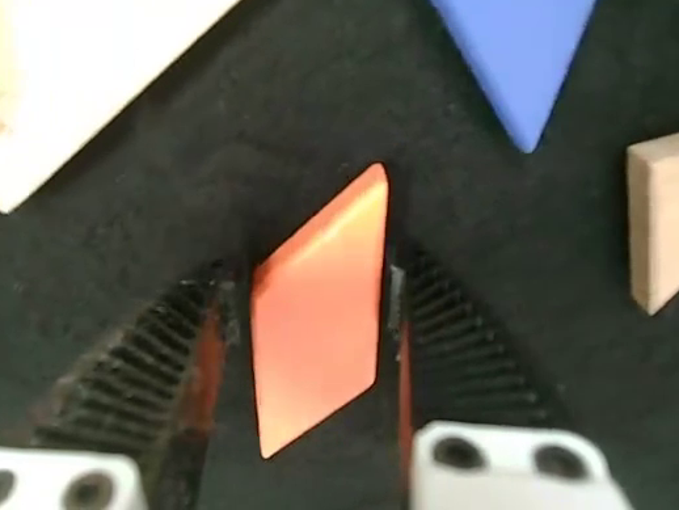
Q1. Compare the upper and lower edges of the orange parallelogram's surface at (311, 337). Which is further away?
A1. The lower edge

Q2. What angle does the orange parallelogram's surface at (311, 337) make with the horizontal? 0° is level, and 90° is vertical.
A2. 5°

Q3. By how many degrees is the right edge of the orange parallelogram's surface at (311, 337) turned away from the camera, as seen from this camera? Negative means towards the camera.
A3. 7

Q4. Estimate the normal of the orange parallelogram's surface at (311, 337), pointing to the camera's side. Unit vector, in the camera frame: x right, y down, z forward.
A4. (0.13, 0.59, -0.80)

